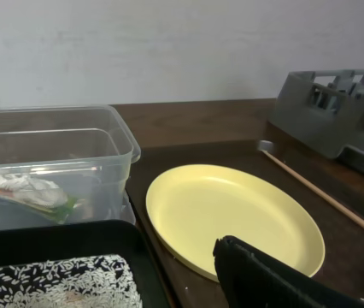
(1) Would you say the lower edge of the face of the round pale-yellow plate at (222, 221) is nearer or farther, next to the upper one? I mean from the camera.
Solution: nearer
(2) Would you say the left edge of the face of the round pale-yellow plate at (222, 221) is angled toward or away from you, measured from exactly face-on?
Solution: toward me
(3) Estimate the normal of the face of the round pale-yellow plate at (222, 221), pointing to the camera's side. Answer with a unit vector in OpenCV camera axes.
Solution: (0.20, -0.83, -0.52)
